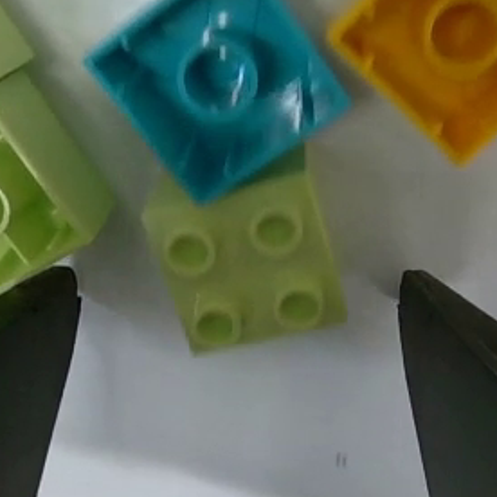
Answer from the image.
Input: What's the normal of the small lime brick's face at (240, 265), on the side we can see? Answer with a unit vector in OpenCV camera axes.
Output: x=-0.07, y=0.38, z=-0.92
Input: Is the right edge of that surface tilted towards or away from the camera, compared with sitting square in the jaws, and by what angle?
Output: 2 degrees towards
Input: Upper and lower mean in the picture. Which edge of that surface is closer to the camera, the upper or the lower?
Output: upper
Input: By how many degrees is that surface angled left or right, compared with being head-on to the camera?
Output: 5 degrees left
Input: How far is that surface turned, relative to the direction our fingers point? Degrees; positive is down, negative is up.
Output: -32
